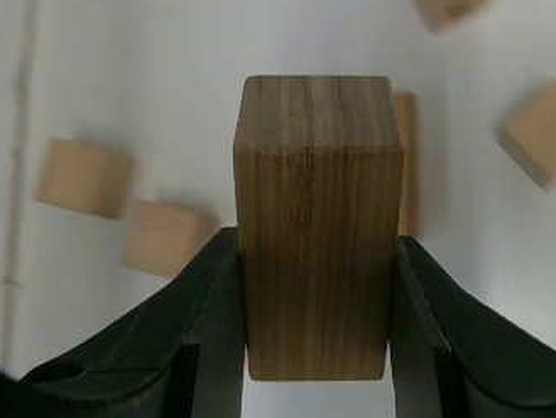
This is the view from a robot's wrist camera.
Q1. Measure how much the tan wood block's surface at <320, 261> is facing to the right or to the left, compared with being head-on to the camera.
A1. 0 degrees

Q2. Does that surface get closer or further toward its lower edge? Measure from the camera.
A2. Further

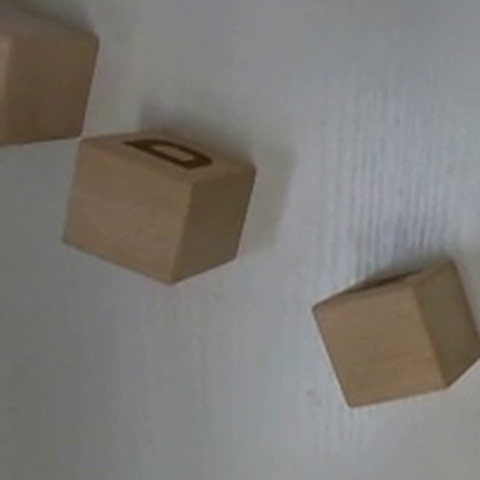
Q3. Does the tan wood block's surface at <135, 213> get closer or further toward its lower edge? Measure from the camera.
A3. Further

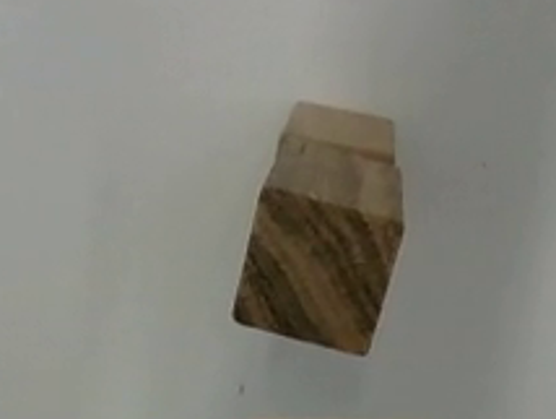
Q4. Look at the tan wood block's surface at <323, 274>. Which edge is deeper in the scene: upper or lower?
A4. The lower edge

